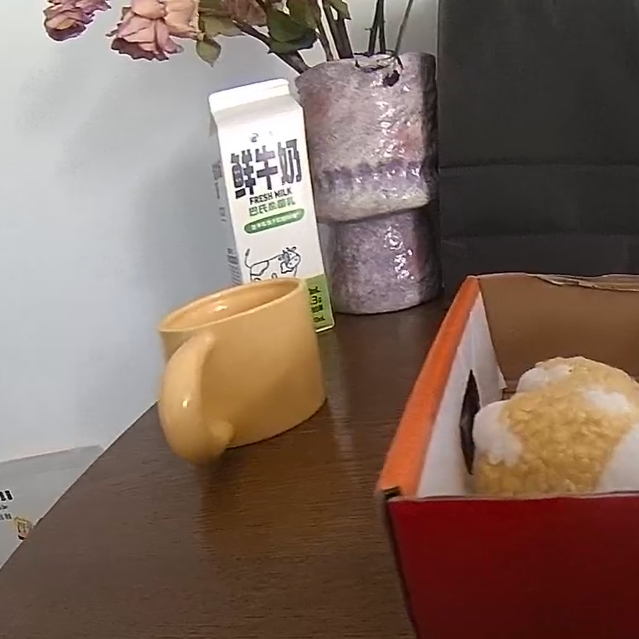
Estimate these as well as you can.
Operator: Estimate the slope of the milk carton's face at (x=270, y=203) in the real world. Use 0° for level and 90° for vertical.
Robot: 89°
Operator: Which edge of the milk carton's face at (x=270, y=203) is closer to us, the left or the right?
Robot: left
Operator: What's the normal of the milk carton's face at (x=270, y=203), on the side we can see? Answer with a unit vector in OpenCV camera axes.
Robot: [0.29, 0.15, -0.94]
